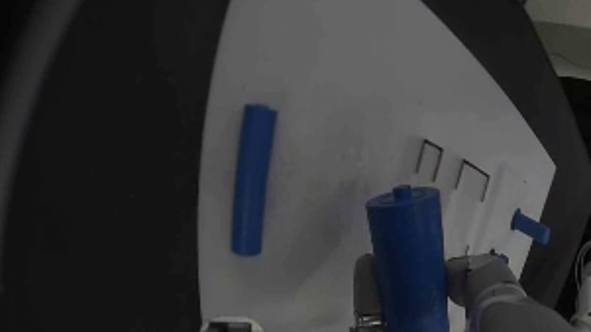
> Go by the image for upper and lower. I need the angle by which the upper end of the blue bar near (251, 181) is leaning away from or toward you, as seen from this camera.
5° toward
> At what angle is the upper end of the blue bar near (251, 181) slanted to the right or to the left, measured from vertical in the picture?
6° right
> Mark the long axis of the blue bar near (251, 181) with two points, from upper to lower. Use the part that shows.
(261, 104) and (246, 256)
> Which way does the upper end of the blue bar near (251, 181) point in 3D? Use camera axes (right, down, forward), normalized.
[0.16, -0.99, -0.03]
